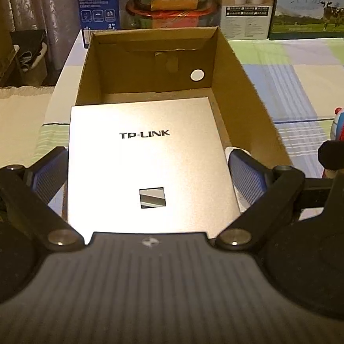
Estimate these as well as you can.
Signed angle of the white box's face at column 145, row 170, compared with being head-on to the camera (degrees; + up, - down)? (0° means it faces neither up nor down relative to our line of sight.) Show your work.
Normal (right, down, forward): x=0.07, y=-0.46, z=-0.89
Result: 27
